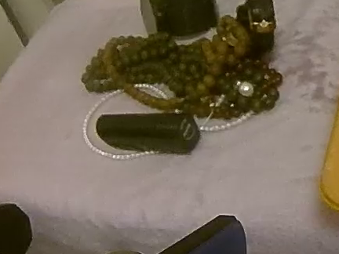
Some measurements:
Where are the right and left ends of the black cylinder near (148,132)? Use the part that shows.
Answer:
(200,135) and (95,129)
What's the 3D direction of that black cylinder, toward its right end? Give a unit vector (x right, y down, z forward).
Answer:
(0.78, 0.03, -0.63)
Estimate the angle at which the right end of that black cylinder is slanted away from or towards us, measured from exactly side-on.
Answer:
41 degrees towards us.
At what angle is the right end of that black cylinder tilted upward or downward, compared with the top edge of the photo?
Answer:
3 degrees downward.
